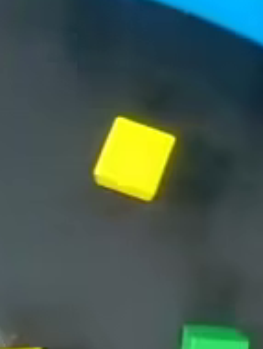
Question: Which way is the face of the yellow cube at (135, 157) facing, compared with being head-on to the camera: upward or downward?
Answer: upward

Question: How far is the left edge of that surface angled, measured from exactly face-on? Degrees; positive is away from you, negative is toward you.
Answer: 4

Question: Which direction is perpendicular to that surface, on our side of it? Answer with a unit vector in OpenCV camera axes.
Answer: (-0.08, -0.10, -0.99)

